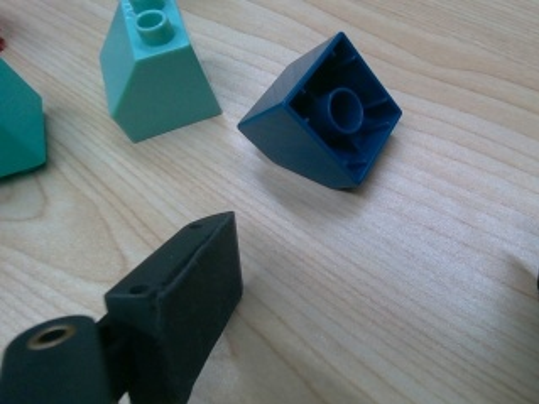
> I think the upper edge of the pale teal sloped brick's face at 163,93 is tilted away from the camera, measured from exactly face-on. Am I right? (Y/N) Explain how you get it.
Normal (right, down, forward): [0.29, 0.76, -0.59]
Result: N
